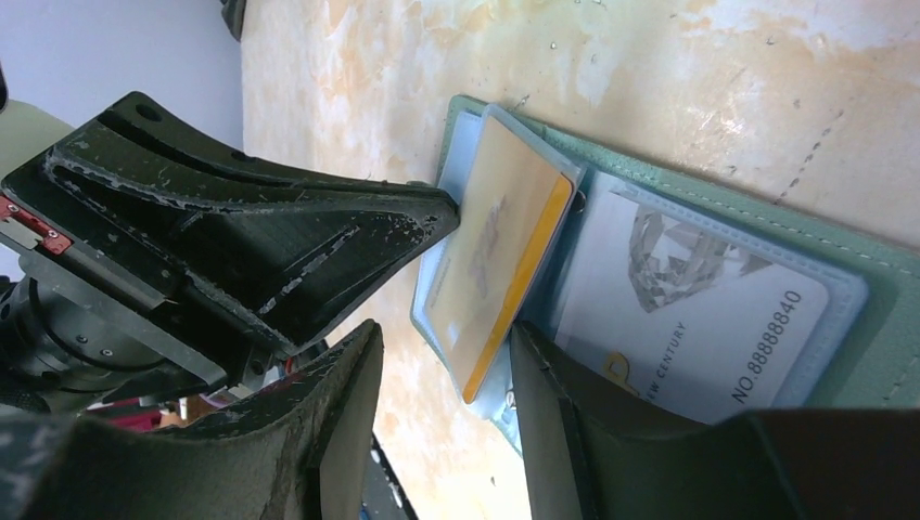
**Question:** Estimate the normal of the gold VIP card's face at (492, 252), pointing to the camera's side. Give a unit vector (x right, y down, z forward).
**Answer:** (-0.89, -0.06, -0.45)

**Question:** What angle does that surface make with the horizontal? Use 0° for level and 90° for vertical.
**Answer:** 11 degrees

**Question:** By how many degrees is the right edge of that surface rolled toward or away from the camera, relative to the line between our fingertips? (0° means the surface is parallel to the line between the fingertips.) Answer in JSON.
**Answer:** {"direction": "toward", "degrees": 63}

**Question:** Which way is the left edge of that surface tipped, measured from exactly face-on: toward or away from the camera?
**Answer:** away

